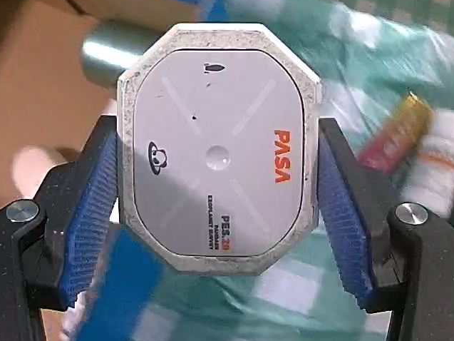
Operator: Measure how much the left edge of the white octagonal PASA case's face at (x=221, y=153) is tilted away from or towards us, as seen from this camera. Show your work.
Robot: Normal (right, down, forward): x=-0.03, y=0.11, z=-0.99
Result: Away from us by 2 deg
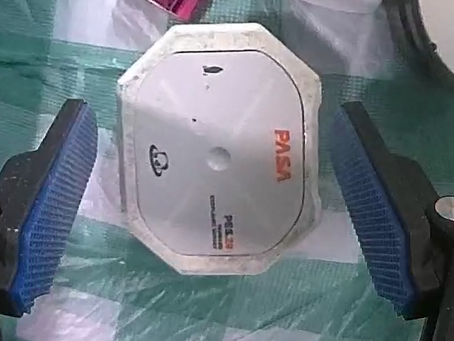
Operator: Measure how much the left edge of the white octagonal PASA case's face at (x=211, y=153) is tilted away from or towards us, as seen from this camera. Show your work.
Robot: Normal (right, down, forward): x=-0.03, y=0.24, z=-0.97
Result: Away from us by 3 deg
